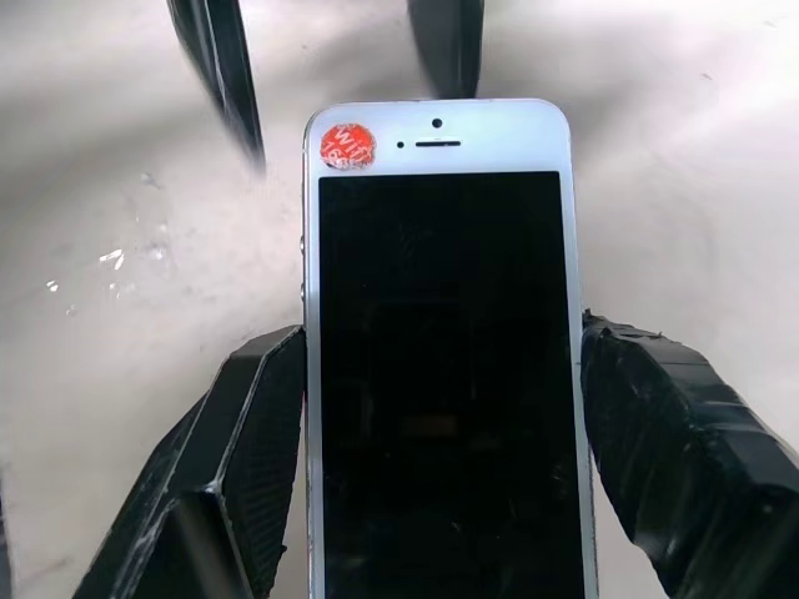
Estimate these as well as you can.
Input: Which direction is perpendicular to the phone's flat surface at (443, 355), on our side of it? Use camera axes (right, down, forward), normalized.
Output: (0.01, -0.20, -0.98)
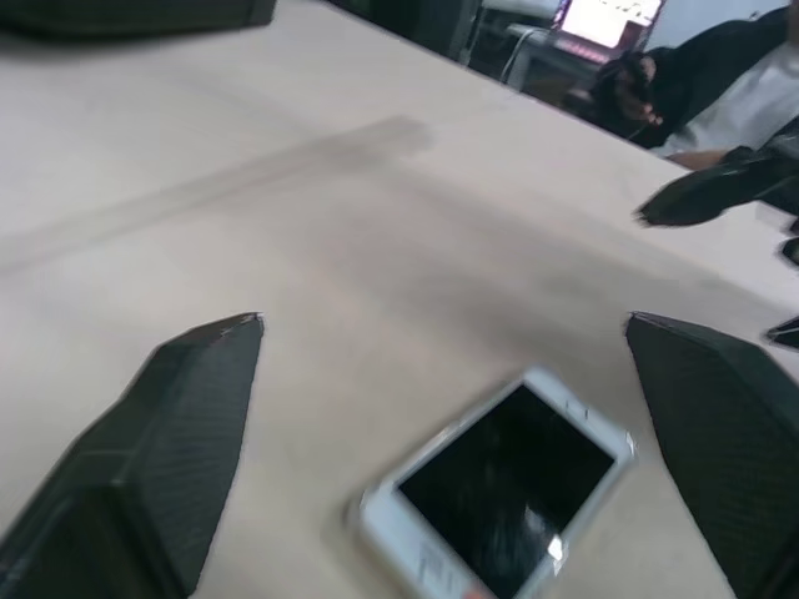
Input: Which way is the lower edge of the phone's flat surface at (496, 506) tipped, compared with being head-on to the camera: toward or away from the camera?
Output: Toward the camera.
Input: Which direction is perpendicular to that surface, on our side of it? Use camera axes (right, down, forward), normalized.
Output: (0.27, -0.75, -0.61)
